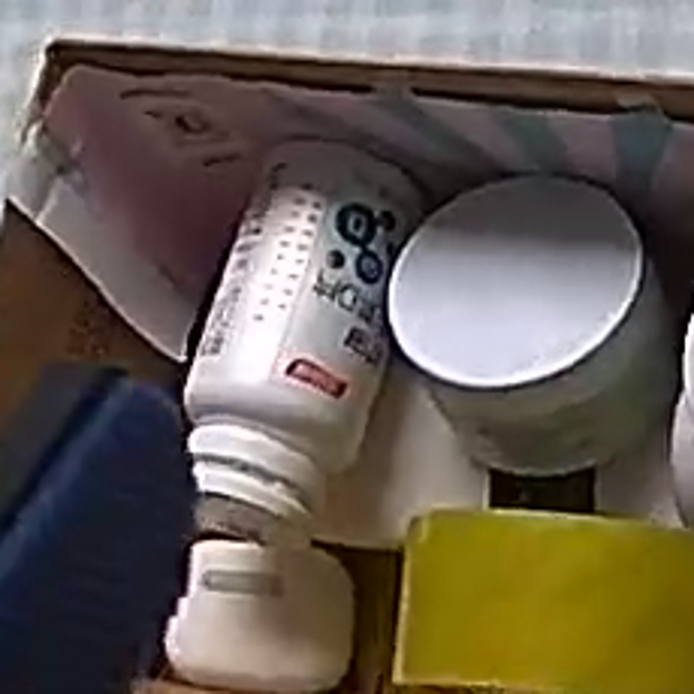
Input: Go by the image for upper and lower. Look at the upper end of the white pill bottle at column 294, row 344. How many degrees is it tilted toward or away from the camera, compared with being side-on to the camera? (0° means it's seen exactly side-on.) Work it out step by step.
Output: Ends: upper column 346, row 148; lower column 246, row 541
Axis, lower to upper (right, down, forward): [0.24, -0.93, 0.28]
Result: Away from the camera by 16 deg
